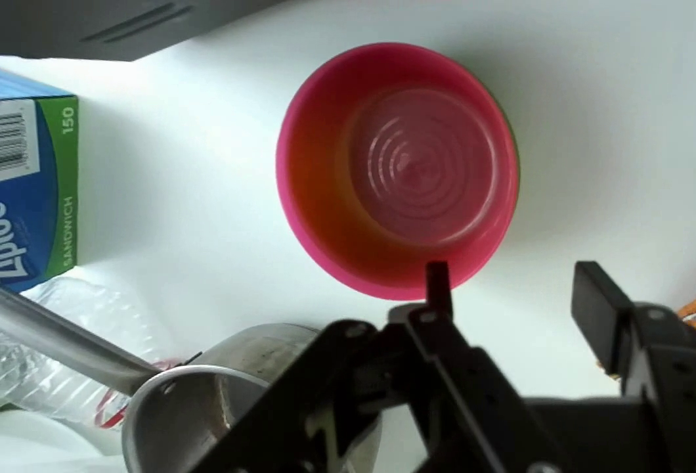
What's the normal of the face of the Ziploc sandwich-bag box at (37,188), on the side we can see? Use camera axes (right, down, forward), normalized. (0.92, 0.31, -0.23)
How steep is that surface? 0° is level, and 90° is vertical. 87 degrees.
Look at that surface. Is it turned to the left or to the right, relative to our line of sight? Right.
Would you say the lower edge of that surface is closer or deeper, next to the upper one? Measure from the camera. Deeper.
